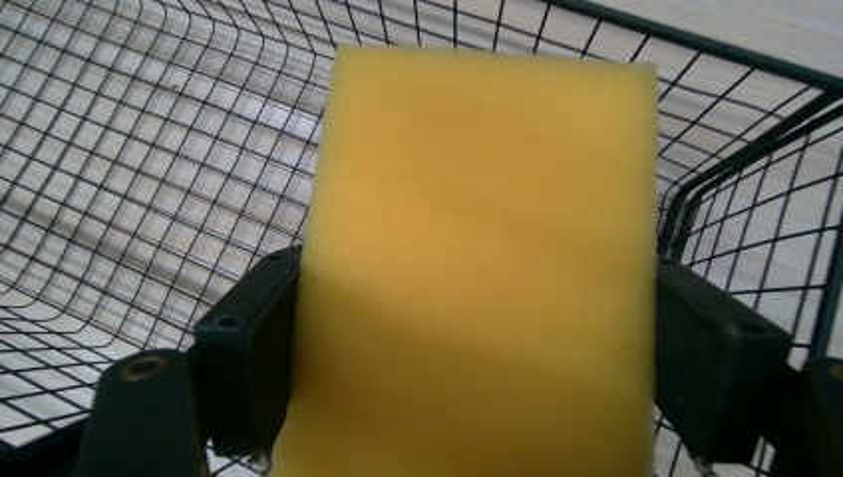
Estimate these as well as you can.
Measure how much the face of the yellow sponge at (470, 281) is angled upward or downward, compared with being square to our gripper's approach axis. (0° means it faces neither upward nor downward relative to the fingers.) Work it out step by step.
Normal (right, down, forward): (-0.04, -0.10, -0.99)
Fingers: (-0.01, -0.31, 0.95)
Result: upward by 24 degrees
